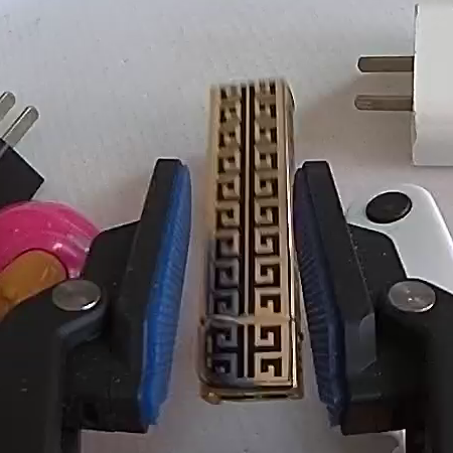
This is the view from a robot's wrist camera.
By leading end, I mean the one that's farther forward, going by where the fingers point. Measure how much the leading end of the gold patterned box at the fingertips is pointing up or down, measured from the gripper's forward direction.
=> Up by 29 deg
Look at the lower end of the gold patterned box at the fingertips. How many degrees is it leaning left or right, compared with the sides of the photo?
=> Right by 2 deg
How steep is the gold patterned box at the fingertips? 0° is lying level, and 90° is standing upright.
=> 6 deg
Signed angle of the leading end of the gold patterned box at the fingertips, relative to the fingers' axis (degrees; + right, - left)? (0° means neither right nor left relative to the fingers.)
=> -1
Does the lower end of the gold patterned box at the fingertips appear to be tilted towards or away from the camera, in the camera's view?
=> Towards
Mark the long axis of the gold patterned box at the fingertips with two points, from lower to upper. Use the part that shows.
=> (255, 401) and (244, 79)
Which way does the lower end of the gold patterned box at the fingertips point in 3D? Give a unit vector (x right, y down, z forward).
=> x=0.01, y=0.90, z=-0.44
